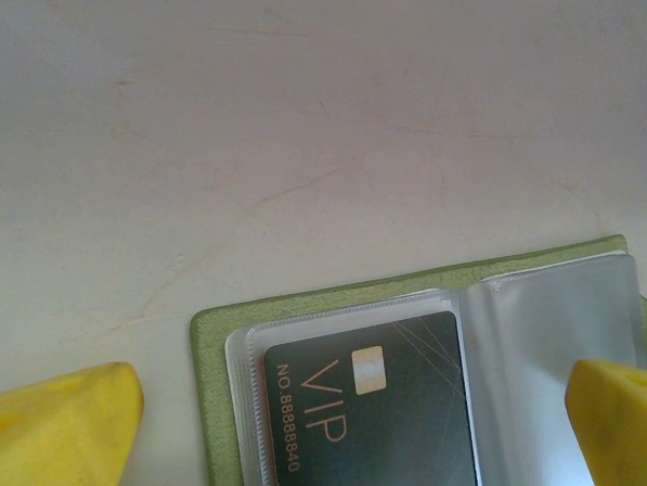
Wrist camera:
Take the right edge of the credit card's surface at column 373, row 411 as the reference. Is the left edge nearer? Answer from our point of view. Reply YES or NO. YES
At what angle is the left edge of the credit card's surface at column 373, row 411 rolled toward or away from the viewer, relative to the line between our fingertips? Toward the viewer by 22°
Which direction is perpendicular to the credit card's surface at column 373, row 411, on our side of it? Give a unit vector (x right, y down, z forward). x=0.31, y=-0.04, z=-0.95
